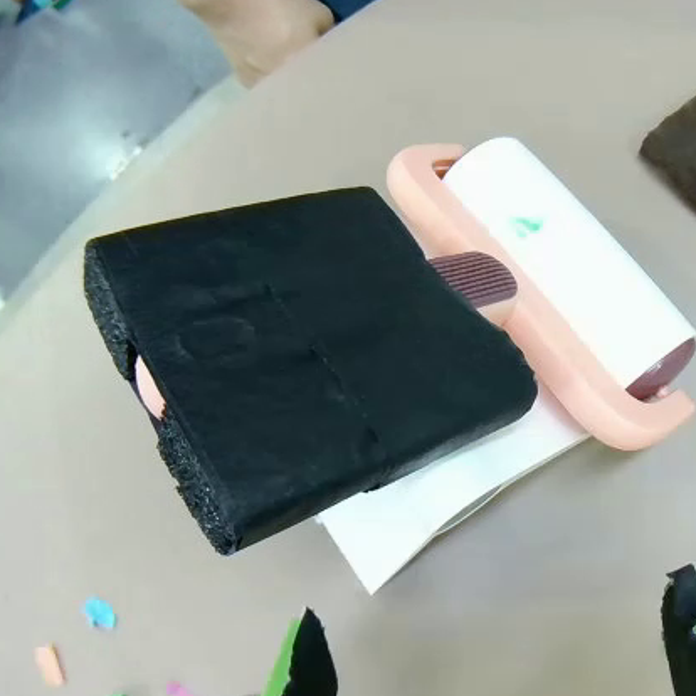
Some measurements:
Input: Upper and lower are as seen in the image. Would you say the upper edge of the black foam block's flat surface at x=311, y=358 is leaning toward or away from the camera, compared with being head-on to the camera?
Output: away from the camera
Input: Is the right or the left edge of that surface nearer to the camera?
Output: the left edge
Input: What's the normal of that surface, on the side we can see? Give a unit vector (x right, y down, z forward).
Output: x=0.29, y=-0.60, z=-0.74
